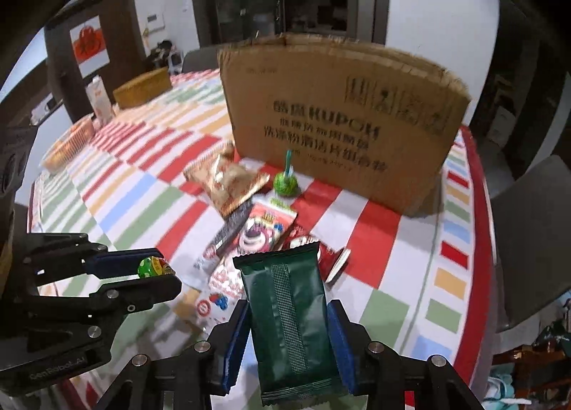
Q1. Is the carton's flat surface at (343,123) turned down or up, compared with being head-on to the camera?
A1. down

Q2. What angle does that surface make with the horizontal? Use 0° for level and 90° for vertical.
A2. 87°

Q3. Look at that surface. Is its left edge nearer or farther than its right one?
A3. farther

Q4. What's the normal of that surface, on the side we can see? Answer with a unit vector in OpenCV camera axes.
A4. [-0.49, 0.69, -0.53]

